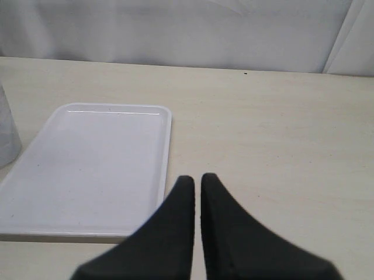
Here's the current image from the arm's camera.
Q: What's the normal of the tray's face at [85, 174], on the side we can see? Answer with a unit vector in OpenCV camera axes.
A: x=0.02, y=-0.79, z=-0.61
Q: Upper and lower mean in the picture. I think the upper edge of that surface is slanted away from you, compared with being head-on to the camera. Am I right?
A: Yes.
